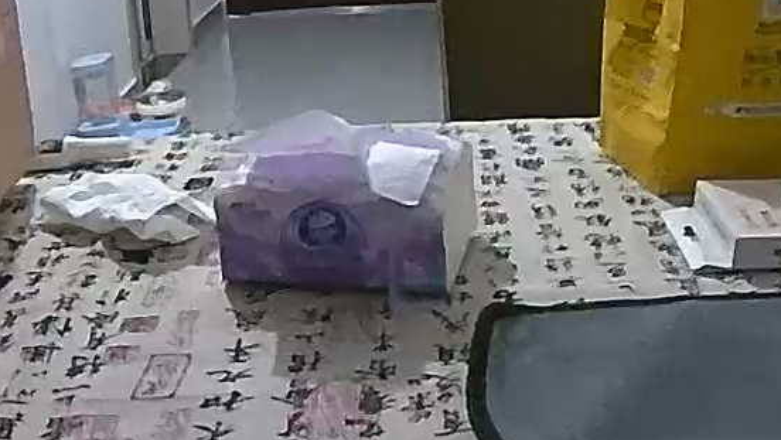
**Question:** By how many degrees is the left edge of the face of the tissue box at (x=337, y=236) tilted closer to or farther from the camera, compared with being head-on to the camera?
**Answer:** 18° farther from the camera.

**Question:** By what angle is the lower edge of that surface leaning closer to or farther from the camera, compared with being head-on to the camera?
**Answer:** 23° farther from the camera.

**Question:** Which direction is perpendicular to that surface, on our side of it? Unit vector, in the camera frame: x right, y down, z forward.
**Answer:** (-0.25, 0.36, -0.90)

